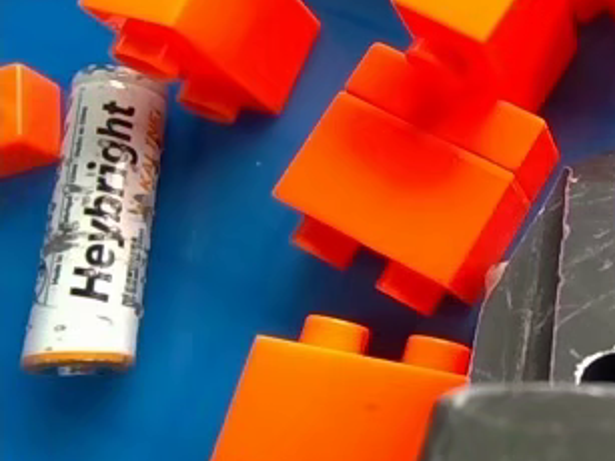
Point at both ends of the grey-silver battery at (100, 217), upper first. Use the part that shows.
(125, 68) and (75, 373)
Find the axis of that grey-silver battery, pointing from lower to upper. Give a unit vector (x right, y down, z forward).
[0.04, -0.95, 0.31]
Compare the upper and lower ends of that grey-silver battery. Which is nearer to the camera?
the lower end
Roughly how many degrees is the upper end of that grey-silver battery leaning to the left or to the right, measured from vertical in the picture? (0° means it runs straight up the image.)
to the right by 9°
